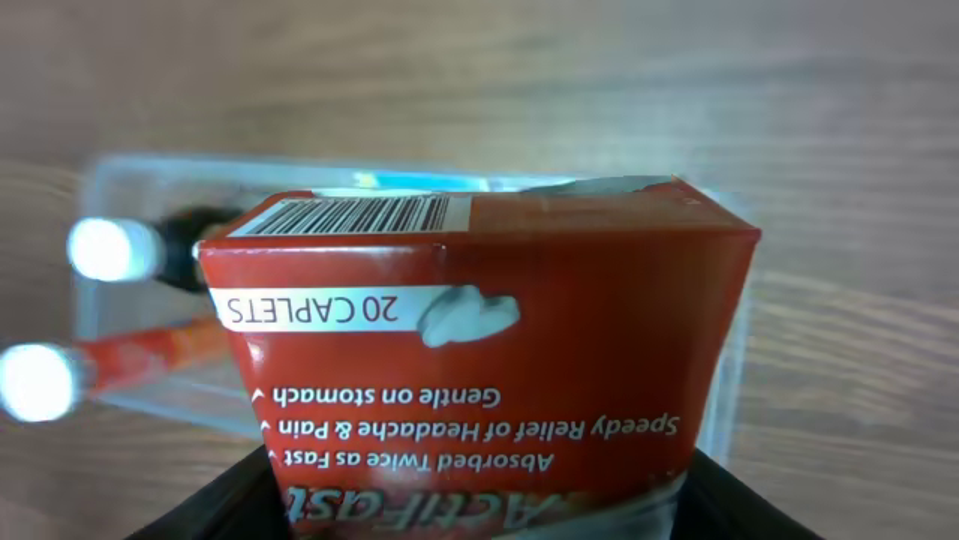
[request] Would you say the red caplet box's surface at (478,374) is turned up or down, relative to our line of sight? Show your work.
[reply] Normal (right, down, forward): [-0.01, 0.43, -0.90]
Result: down
